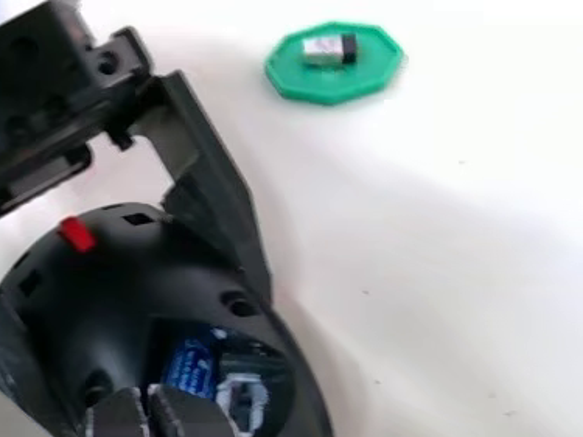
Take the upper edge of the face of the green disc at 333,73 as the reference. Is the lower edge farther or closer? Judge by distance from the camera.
closer
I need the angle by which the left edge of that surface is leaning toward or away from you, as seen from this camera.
toward by 2 degrees
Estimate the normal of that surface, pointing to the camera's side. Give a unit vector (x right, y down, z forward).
[0.00, -0.69, -0.73]
